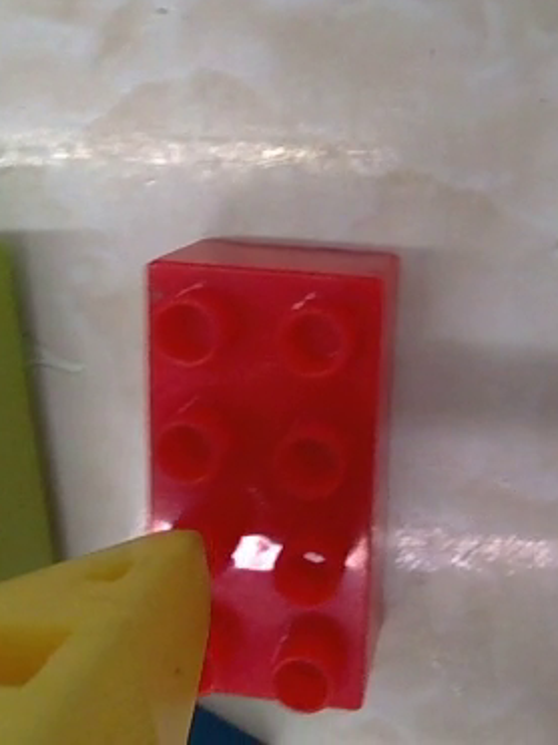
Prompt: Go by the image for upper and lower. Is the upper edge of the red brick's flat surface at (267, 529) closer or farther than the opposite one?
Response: closer

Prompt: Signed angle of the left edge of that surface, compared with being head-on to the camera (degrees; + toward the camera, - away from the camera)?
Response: -16

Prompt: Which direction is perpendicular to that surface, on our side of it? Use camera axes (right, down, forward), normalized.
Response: x=-0.24, y=0.27, z=-0.93

